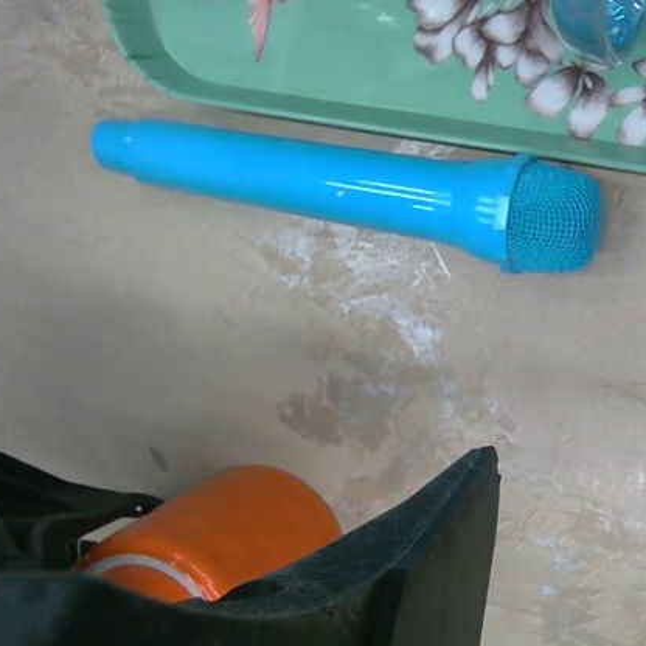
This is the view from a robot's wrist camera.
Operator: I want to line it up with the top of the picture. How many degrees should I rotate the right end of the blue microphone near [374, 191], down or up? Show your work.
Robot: Ends: right [600, 232]; left [90, 139]
Result: Turn it up by 10 deg.
